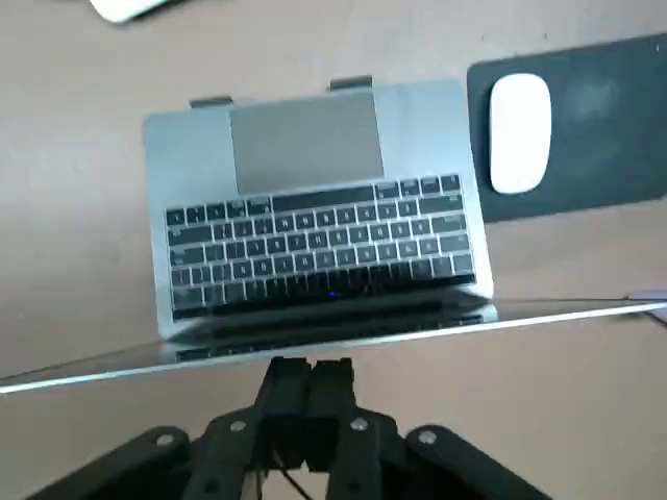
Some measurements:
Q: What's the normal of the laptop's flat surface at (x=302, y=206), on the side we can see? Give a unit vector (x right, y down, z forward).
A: x=-0.02, y=-0.05, z=-1.00
